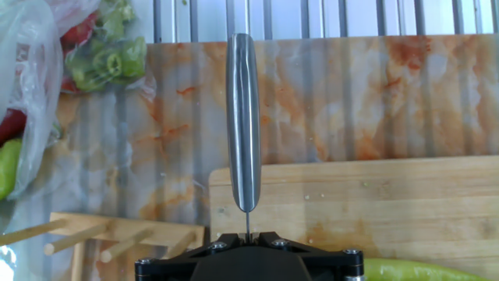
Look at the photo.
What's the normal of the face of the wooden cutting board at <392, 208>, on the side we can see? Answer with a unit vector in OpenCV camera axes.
[-0.05, -0.09, -0.99]
